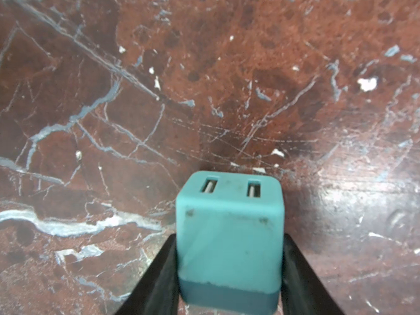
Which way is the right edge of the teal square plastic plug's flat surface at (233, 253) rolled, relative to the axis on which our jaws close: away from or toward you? toward me
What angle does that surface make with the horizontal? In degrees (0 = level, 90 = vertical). 4°
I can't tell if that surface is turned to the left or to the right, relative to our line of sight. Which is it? to the left
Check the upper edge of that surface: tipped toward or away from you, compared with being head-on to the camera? toward me
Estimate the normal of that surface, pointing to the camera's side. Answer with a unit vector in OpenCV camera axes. (-0.25, 0.31, -0.92)
